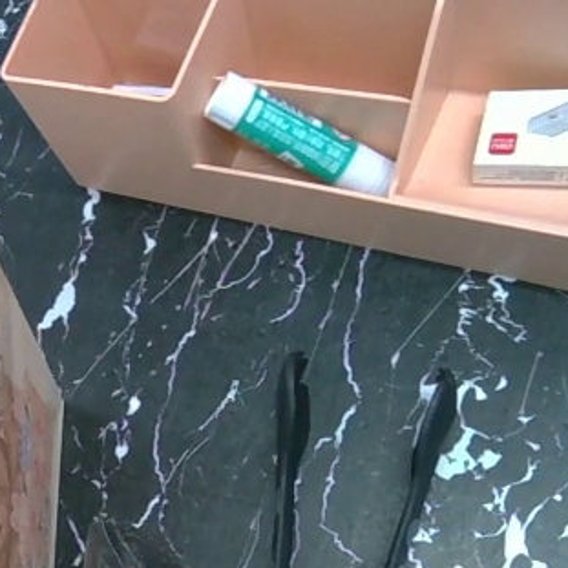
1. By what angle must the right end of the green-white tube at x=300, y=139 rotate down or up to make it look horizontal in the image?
Turn it up by 28 degrees
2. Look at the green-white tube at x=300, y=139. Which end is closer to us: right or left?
The left end
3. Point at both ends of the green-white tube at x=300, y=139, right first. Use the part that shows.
x=390, y=187 and x=212, y=92
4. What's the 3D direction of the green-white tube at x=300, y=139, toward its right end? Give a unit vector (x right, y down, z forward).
(0.84, 0.47, 0.27)
